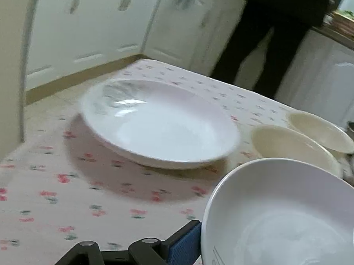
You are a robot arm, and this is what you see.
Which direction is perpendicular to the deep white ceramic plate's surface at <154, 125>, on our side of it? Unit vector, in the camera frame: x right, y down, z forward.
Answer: (0.26, -0.83, -0.49)
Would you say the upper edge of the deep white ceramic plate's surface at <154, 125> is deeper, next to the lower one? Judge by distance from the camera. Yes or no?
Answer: Yes.
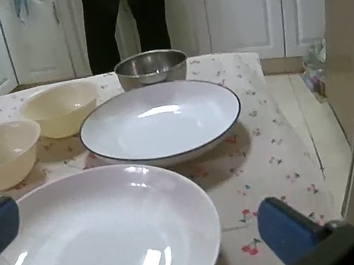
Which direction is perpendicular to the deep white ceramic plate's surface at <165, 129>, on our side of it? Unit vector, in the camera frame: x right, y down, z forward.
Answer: (-0.18, -0.86, -0.48)
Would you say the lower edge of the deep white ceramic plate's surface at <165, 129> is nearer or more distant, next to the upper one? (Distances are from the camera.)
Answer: Nearer.
